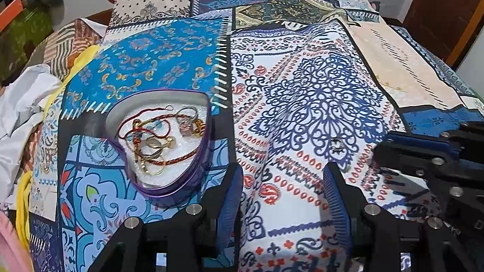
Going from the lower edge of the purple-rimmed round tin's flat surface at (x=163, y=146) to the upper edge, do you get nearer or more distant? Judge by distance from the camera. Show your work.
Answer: Normal (right, down, forward): [0.07, -0.59, -0.81]
Result: more distant
